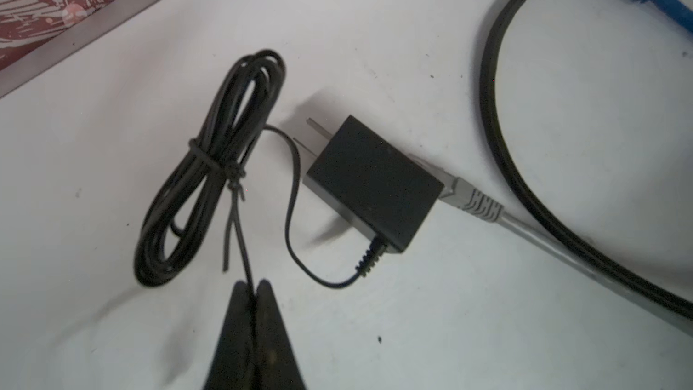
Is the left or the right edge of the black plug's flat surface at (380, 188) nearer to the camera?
left
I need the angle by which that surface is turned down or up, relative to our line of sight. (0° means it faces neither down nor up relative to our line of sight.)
up by 7°
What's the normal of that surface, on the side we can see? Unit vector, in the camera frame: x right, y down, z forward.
[0.14, -0.09, -0.99]
